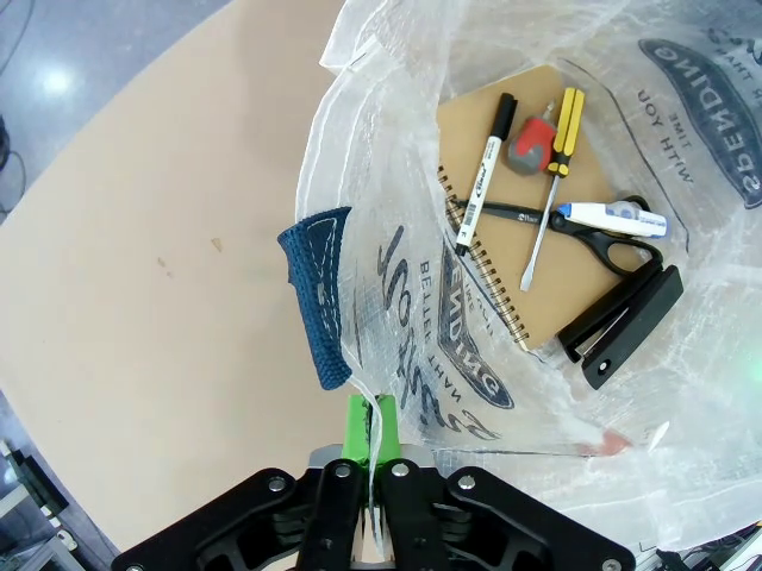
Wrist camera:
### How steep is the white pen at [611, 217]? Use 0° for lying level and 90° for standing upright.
0°.

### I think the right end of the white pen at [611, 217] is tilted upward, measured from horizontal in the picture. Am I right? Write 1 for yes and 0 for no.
0

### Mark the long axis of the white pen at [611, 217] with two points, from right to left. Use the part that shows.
[667, 226] and [556, 210]

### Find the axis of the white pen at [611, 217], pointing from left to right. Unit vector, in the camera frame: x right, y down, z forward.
[1.00, 0.04, 0.02]

